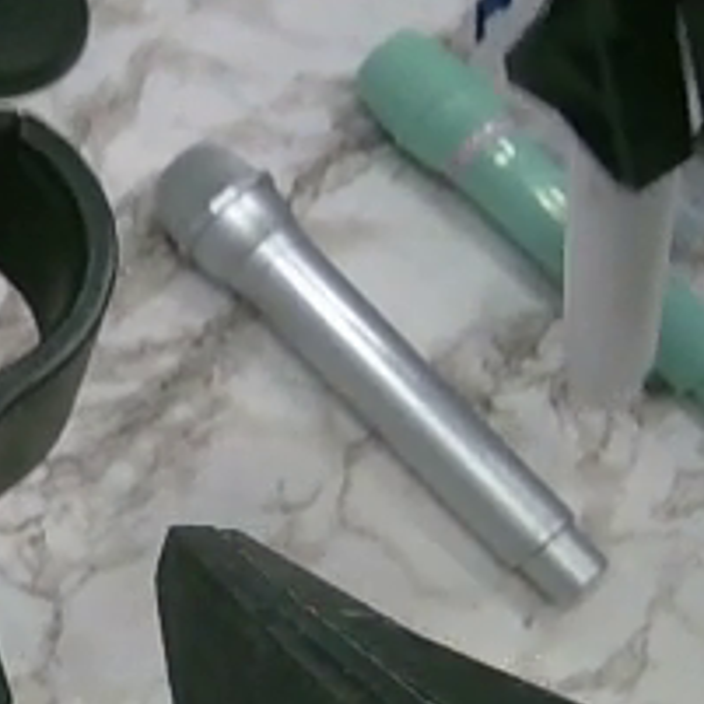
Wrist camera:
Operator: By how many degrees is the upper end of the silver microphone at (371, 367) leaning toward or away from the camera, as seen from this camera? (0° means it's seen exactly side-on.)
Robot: 5 deg away
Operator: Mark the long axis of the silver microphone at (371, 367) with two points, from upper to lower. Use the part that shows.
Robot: (173, 162) and (587, 591)
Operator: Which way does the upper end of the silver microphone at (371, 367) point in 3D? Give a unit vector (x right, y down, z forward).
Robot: [-0.67, -0.74, 0.11]
